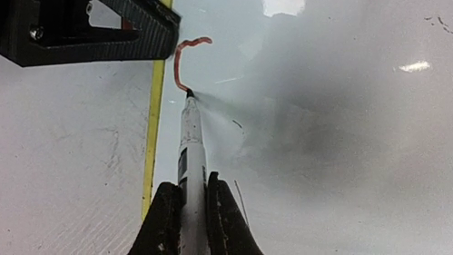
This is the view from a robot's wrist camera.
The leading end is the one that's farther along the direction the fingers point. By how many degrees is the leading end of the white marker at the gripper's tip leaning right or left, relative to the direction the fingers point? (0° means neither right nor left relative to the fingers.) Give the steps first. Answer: Ends: upper (190, 90); lower (195, 254)
Axis, lower to upper (right, down, forward): [-0.11, -0.58, 0.81]
Fingers: [-0.09, -0.68, 0.73]
Result: 1° left
